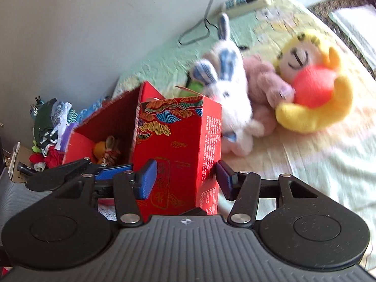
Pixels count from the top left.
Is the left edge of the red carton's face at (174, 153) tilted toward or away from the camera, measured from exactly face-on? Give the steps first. Normal (right, down, forward): (-0.51, -0.05, -0.86)
Result: Away
